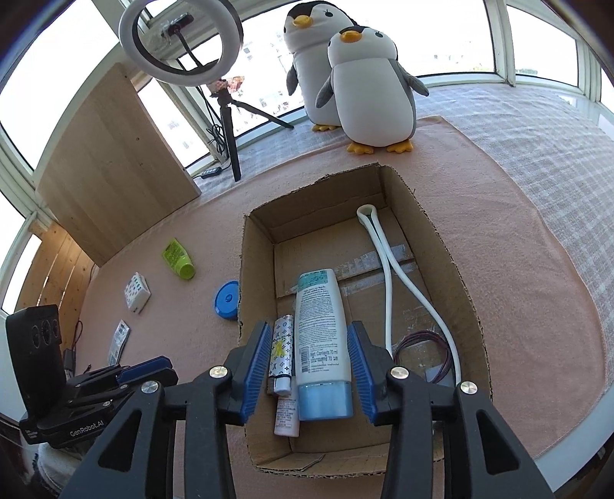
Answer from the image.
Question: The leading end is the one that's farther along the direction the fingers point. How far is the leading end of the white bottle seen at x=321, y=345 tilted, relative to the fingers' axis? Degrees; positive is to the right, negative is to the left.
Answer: -2

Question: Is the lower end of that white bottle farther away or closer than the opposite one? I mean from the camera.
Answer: closer

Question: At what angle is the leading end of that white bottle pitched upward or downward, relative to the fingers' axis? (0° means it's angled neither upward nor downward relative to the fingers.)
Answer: 36 deg upward

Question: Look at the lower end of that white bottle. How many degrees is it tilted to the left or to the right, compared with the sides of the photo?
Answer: 3 deg to the right

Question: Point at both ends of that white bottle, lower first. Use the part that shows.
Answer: x=324, y=419 and x=316, y=269

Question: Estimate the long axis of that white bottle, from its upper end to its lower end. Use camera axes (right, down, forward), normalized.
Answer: [0.02, 0.73, -0.68]

